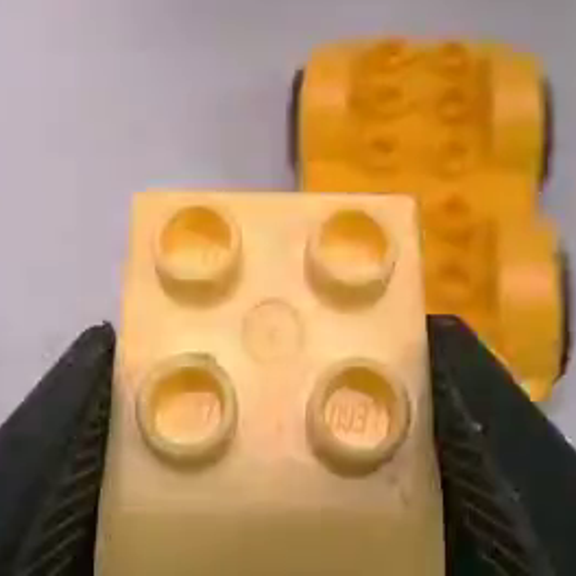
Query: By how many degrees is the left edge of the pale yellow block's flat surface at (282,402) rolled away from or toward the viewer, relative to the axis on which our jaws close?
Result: toward by 1 degree
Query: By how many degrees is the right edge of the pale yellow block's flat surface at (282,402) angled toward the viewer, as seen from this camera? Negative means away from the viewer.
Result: -2
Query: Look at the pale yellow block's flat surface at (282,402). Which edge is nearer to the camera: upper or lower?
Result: lower
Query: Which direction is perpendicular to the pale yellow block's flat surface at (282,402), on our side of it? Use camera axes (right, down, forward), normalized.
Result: [0.03, -0.30, -0.95]
